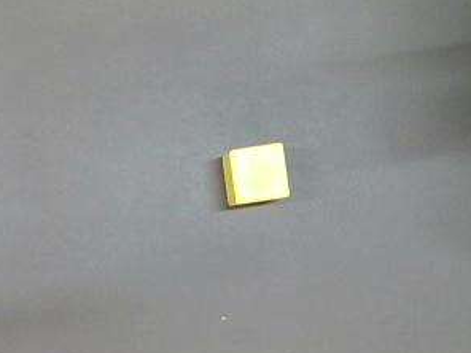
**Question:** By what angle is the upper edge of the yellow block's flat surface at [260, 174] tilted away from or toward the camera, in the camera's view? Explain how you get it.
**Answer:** Normal (right, down, forward): x=0.16, y=-0.08, z=-0.98
Result: away from the camera by 5 degrees

